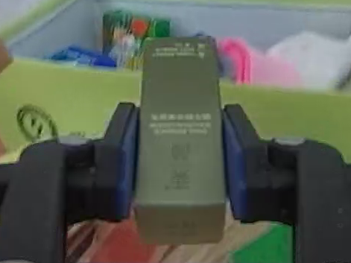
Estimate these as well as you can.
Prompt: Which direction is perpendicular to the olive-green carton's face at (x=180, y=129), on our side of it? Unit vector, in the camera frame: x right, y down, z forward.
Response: x=-0.06, y=-0.65, z=-0.76

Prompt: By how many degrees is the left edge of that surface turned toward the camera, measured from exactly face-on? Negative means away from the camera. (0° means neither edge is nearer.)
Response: -4

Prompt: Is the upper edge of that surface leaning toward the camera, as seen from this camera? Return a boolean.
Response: False

